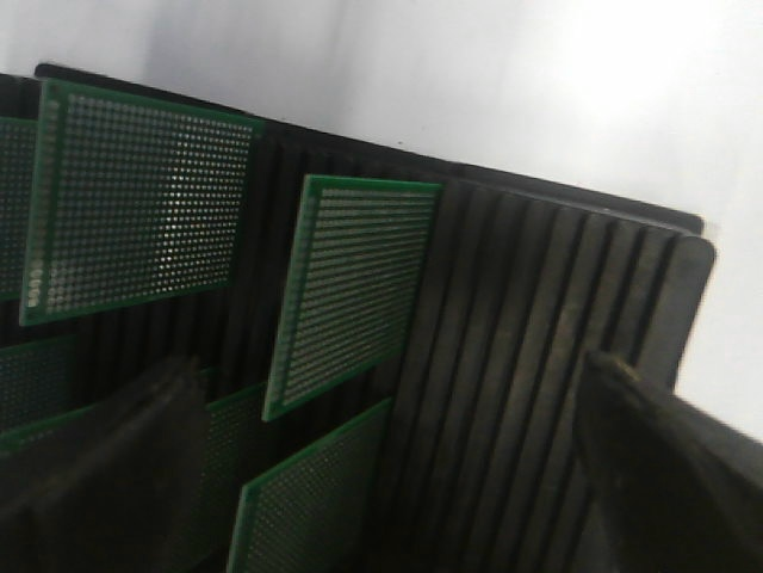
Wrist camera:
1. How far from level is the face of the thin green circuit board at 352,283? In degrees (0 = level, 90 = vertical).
72°.
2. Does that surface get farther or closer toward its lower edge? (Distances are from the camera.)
Farther.
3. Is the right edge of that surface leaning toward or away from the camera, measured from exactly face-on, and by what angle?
62° away.
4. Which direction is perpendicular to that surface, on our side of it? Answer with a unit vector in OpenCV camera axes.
x=0.88, y=0.27, z=-0.40
